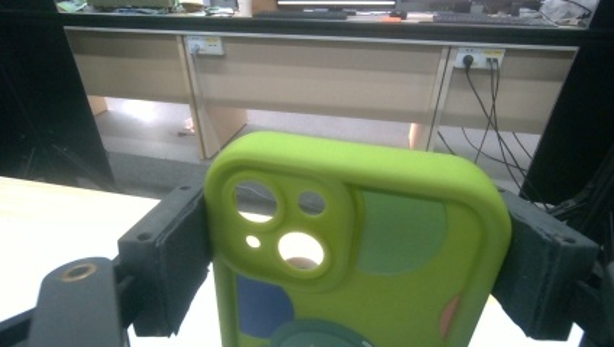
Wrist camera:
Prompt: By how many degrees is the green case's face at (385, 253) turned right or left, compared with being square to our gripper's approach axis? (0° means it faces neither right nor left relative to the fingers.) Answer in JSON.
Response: {"direction": "left", "degrees": 10}

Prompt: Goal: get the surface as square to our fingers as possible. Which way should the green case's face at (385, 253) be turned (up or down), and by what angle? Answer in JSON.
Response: {"turn": "up", "degrees": 2}

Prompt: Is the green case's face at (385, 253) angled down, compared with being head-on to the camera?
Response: yes

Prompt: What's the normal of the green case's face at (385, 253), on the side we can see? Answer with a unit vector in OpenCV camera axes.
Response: x=-0.18, y=0.32, z=-0.93

